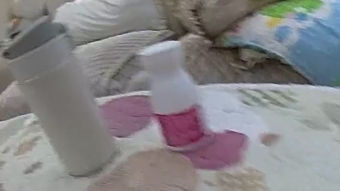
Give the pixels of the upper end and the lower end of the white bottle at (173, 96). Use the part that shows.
(158, 43) and (187, 150)
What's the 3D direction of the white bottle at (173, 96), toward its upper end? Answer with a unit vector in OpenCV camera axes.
x=-0.25, y=-0.95, z=-0.19
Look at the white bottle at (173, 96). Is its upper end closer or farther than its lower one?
closer
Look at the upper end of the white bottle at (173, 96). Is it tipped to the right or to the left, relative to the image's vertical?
left
